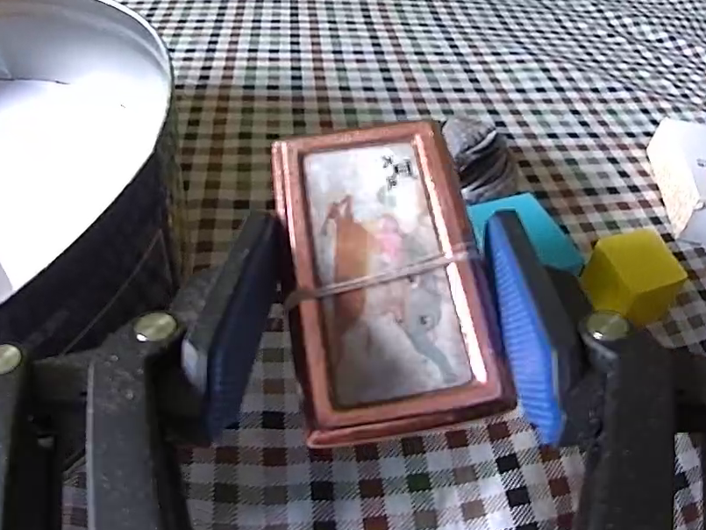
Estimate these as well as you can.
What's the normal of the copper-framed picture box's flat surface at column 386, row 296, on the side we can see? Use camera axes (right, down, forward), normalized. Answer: [-0.02, -0.32, -0.95]
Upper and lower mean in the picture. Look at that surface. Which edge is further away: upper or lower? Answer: Upper
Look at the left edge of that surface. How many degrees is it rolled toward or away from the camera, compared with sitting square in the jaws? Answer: Toward by 1°
